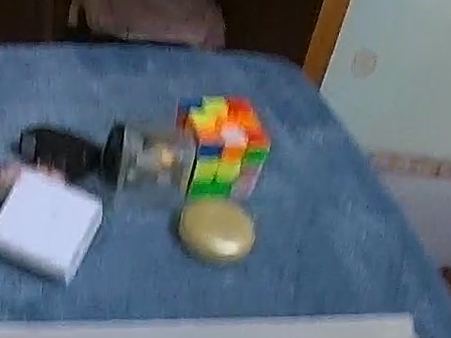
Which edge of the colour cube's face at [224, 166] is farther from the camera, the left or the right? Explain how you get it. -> Normal (right, down, forward): (0.30, 0.64, -0.70)
Result: The right edge
